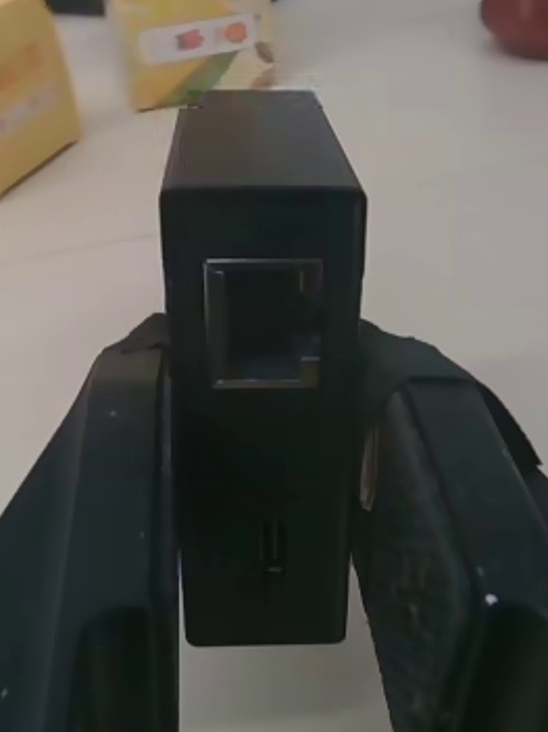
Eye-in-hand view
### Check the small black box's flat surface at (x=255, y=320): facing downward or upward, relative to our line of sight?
Down

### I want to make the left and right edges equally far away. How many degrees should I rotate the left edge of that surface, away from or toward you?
Turn it 1° away from me

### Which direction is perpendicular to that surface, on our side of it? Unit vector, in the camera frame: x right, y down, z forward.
[0.03, 0.35, -0.94]

